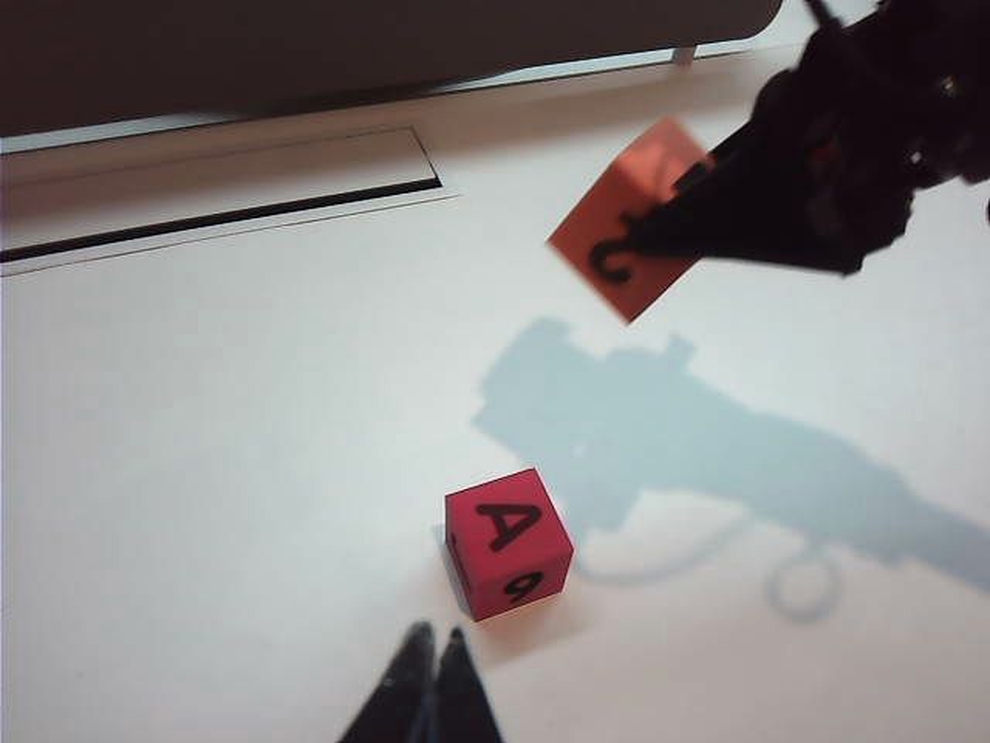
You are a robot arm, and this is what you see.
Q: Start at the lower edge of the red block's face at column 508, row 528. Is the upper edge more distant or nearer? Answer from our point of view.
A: more distant
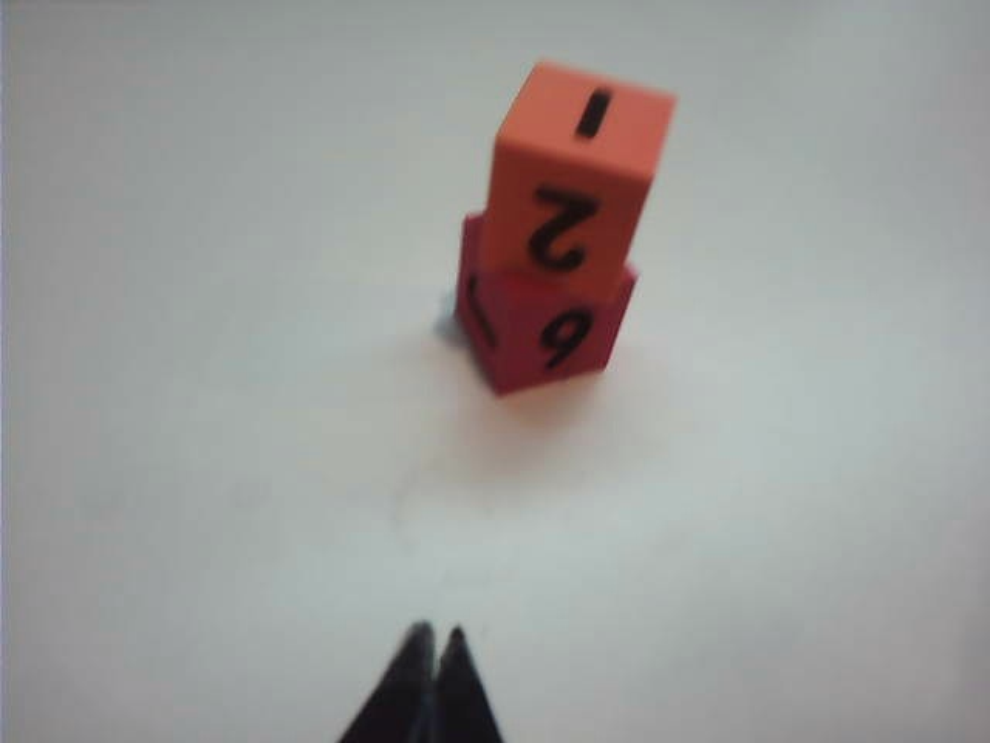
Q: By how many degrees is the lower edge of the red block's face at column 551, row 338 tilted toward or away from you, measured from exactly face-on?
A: 49 degrees away from me
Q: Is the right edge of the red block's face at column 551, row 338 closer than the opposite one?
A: no
